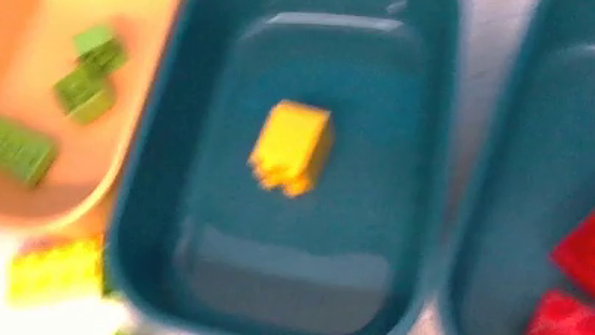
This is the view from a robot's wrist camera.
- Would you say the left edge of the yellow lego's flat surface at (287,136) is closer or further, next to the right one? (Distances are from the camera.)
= Further.
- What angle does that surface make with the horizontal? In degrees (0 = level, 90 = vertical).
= 2 degrees.
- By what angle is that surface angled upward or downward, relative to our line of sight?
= Upward by 27 degrees.
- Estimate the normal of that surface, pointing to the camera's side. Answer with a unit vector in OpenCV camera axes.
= x=-0.16, y=-0.41, z=-0.90
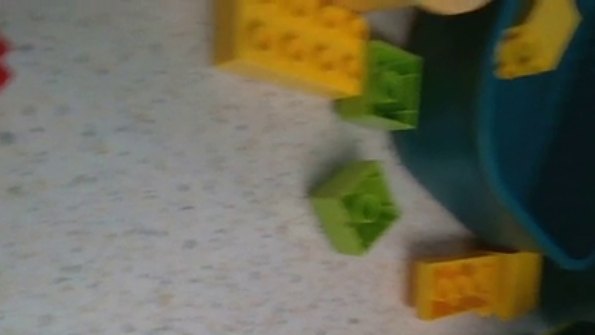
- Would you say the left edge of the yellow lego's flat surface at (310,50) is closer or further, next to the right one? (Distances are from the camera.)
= Closer.
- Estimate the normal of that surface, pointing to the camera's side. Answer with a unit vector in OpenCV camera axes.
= x=0.61, y=-0.01, z=-0.79
